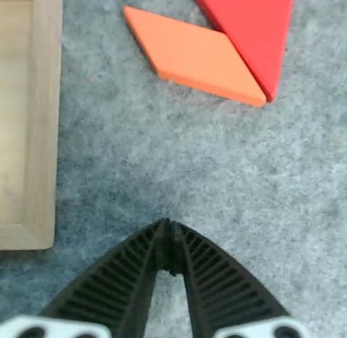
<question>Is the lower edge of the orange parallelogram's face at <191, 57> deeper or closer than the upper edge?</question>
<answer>closer</answer>
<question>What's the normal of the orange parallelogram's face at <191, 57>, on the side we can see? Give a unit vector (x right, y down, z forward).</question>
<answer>(-0.03, -0.16, -0.99)</answer>
